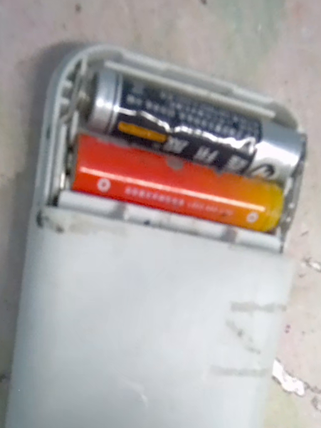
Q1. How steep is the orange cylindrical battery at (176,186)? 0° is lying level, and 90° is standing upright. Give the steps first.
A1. Ends: right (282,214); left (74,160)
Axis, left to right (right, down, forward): [0.94, 0.22, 0.27]
Up: [0.34, -0.08, -0.94]
Result: 2°

